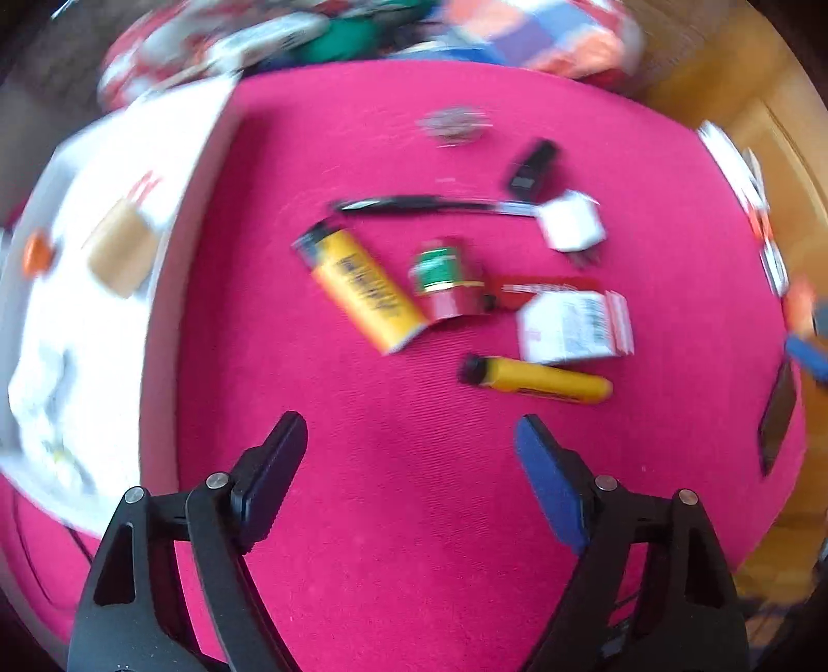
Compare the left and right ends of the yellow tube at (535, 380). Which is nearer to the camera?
left
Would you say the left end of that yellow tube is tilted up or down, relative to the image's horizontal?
up
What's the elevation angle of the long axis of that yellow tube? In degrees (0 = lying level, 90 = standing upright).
3 deg
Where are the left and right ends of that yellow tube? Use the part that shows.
(458, 366) and (611, 394)
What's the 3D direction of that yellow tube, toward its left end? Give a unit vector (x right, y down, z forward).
(-0.97, -0.20, -0.10)
